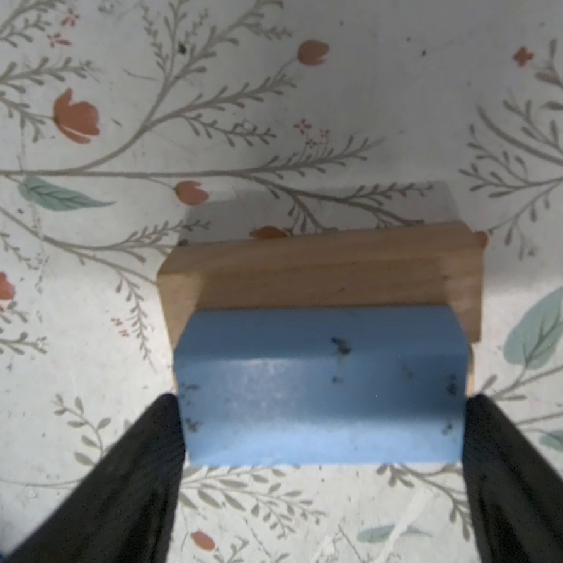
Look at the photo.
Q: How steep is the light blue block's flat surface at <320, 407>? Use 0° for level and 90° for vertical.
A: 2 deg
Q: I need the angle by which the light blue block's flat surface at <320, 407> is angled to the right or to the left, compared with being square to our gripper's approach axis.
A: left by 1 deg
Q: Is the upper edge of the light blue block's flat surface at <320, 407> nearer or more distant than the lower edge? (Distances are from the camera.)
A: nearer
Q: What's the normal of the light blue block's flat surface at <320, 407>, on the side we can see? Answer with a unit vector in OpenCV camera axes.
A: (-0.11, 0.47, -0.87)
